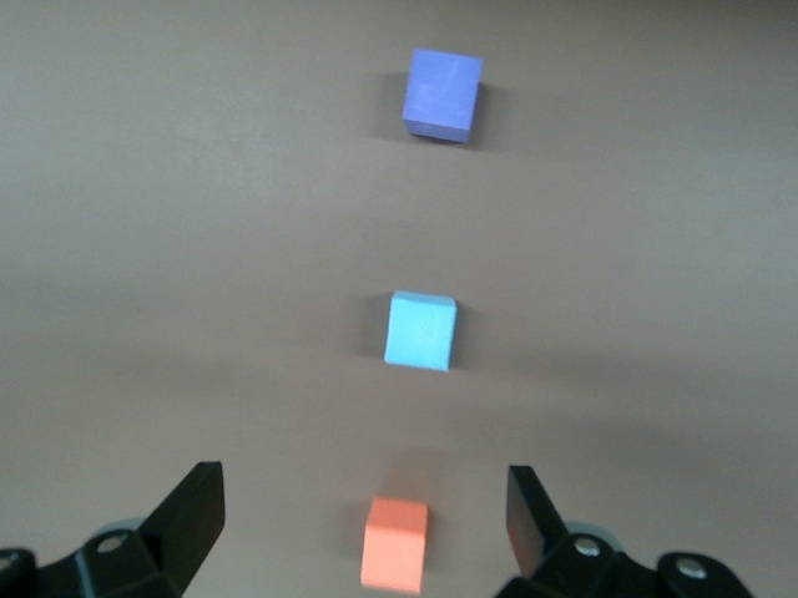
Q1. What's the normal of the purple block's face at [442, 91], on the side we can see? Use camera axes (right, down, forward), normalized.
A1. [-0.07, 0.14, -0.99]

